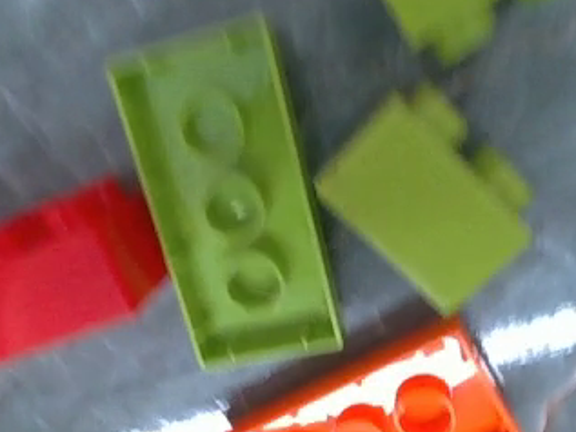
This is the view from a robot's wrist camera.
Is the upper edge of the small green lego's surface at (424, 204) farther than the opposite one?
No.
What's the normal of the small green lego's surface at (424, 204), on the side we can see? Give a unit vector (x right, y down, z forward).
[-0.14, 0.24, -0.96]
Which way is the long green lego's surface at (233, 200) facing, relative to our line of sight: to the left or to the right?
To the left.
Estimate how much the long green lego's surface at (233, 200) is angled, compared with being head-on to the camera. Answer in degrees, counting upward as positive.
-12
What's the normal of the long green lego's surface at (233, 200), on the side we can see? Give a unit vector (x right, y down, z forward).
[-0.13, 0.23, -0.96]
